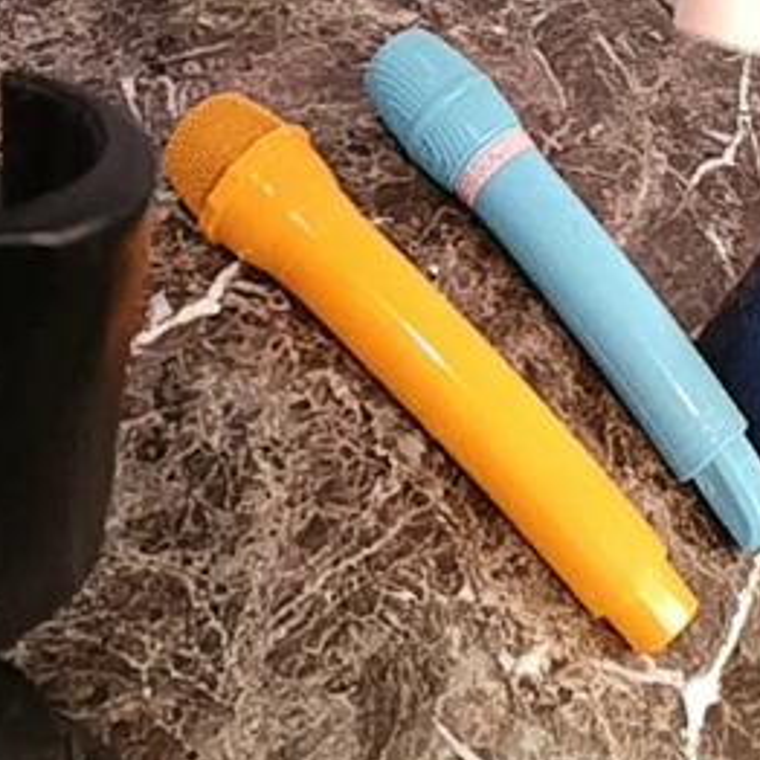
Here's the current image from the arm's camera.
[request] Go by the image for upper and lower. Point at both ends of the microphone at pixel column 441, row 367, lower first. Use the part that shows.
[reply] column 676, row 635 and column 187, row 118
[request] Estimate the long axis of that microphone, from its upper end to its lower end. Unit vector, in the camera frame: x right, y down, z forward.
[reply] [0.70, 0.71, -0.08]
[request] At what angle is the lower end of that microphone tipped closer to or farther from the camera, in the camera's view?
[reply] 3° closer to the camera
